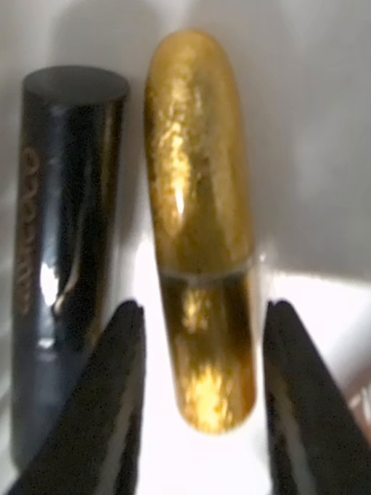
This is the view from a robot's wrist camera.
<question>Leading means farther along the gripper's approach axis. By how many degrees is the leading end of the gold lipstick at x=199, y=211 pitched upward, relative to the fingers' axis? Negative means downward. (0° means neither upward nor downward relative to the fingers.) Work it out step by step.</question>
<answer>Ends: upper x=181, y=31; lower x=221, y=432
Axis, lower to upper (right, down, forward): [-0.11, -0.88, -0.46]
Fingers: [0.05, -0.73, 0.68]
Result: 71</answer>
